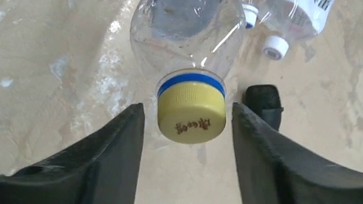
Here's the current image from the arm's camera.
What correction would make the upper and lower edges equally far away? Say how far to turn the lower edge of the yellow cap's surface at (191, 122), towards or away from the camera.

turn it towards the camera by 49 degrees

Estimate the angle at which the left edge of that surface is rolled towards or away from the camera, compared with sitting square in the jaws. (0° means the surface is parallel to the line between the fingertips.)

towards by 4 degrees

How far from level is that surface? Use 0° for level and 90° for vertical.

52 degrees

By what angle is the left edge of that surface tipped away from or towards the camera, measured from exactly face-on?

towards by 6 degrees

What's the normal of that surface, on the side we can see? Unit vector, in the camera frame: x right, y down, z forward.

x=0.05, y=0.71, z=-0.70

